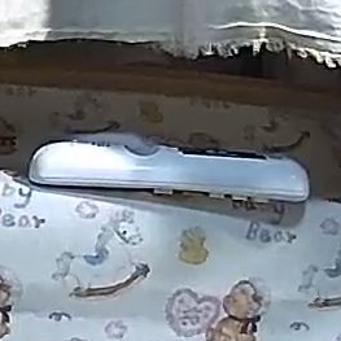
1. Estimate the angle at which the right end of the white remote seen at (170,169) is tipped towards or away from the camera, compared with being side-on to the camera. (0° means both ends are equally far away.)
away by 5 deg
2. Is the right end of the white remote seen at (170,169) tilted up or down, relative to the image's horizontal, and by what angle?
down by 5 deg
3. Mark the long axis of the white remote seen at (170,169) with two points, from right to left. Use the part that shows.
(310,184) and (29,158)
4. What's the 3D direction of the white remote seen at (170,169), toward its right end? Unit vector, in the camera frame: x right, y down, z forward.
[0.99, 0.08, 0.08]
